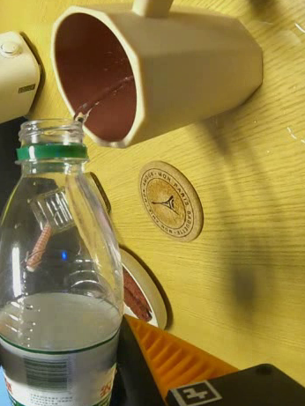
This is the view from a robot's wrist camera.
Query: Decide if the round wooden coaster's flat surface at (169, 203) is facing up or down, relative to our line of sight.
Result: Down
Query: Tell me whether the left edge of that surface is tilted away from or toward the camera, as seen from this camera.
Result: Away
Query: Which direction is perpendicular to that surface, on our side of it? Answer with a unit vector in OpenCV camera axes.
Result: x=-0.78, y=0.37, z=-0.50
